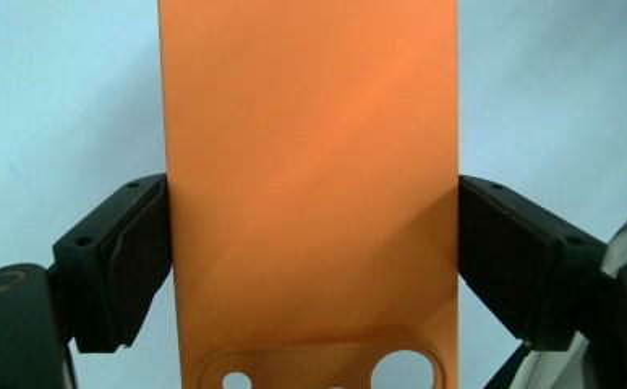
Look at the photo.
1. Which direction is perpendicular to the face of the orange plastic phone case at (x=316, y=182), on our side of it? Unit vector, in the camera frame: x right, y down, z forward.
(0.09, 0.07, -0.99)
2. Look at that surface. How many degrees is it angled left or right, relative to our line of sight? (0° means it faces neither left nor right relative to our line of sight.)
6 deg right
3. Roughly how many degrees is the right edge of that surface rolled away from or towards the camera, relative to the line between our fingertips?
1 deg away
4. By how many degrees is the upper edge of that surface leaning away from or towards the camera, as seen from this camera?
2 deg towards
